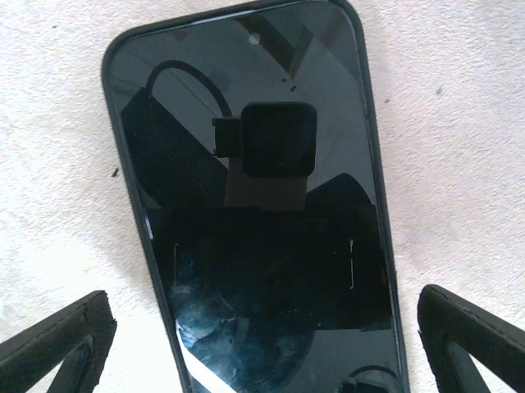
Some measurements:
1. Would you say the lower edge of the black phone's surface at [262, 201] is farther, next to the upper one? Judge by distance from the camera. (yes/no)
yes
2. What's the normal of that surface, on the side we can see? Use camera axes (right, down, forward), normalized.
[0.02, 0.13, -0.99]
